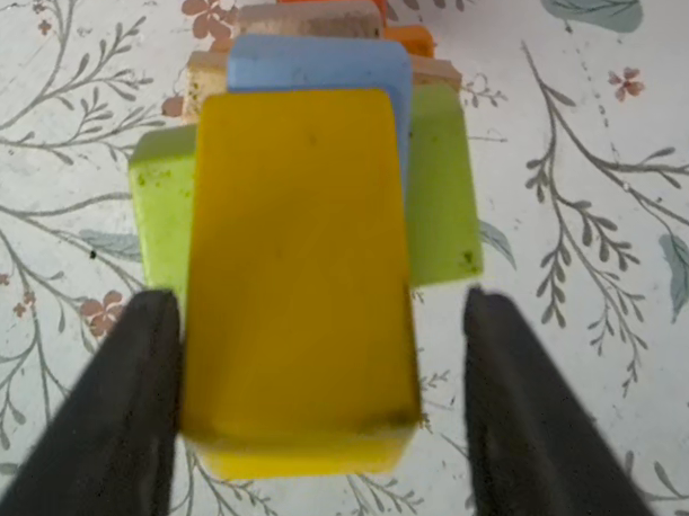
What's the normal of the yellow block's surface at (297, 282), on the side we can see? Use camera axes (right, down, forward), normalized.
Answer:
[0.07, -0.16, -0.98]
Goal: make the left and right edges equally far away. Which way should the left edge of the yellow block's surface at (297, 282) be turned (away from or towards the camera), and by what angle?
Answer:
Turn it away from the camera by 1 degree.
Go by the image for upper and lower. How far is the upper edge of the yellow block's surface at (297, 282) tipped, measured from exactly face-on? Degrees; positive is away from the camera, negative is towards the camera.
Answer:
8
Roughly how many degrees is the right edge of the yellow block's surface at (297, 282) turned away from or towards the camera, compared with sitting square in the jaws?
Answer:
Away from the camera by 2 degrees.
